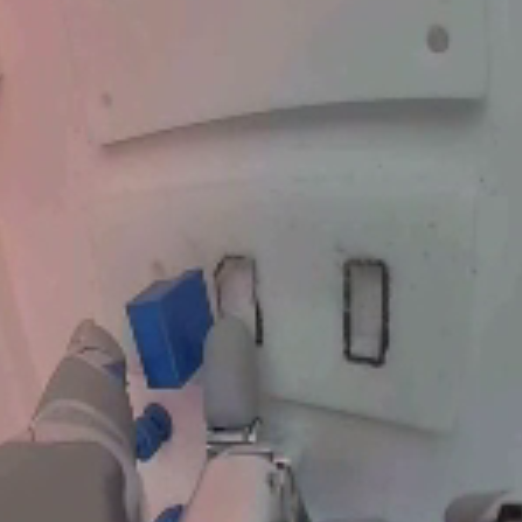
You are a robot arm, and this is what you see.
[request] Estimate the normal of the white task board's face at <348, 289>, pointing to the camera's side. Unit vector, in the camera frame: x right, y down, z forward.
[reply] x=-0.38, y=0.28, z=-0.88
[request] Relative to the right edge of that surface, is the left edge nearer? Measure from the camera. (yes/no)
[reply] no
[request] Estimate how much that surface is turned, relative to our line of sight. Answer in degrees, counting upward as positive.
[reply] -18
